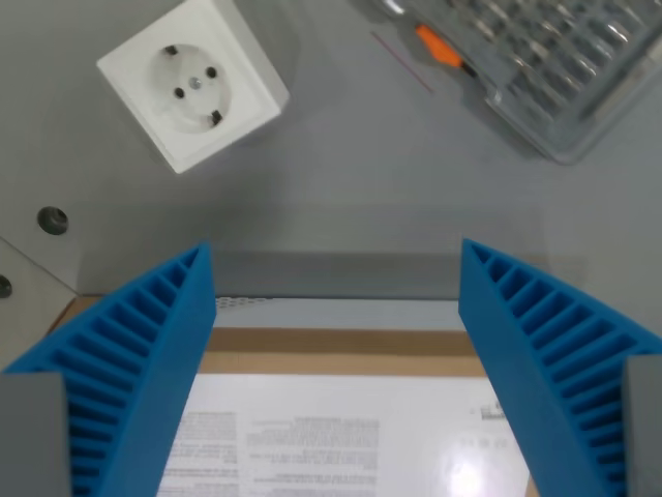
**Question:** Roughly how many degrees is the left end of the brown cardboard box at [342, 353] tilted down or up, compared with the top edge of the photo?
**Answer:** up by 1 degree

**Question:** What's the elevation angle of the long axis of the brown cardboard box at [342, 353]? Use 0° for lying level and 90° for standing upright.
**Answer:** 0 degrees

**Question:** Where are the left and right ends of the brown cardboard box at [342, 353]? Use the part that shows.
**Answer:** [201, 350] and [484, 356]

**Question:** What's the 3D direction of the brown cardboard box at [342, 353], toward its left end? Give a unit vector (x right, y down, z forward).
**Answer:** (-1.00, -0.02, 0.01)

